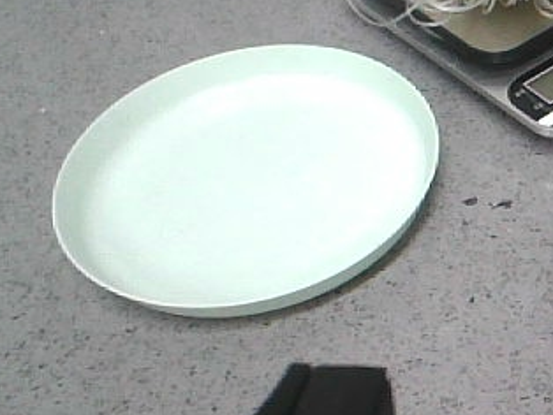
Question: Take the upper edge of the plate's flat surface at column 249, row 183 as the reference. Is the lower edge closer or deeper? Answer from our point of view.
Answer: Closer.

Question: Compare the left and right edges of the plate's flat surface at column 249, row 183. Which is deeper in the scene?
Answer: The left edge.

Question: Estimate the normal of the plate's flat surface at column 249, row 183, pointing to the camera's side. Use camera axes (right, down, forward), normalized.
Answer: (-0.25, -0.69, -0.68)

